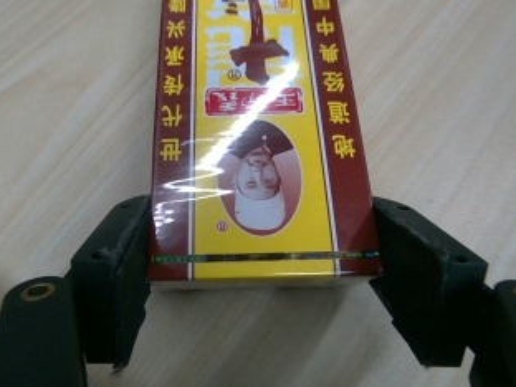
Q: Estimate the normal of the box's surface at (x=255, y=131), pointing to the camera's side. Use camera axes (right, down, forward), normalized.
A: [0.04, -0.38, -0.92]
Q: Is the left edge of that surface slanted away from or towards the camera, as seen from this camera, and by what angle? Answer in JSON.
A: {"direction": "towards", "degrees": 2}
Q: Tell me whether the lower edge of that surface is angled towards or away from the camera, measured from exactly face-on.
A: towards
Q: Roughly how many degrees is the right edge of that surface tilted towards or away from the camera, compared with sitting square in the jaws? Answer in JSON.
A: {"direction": "towards", "degrees": 2}
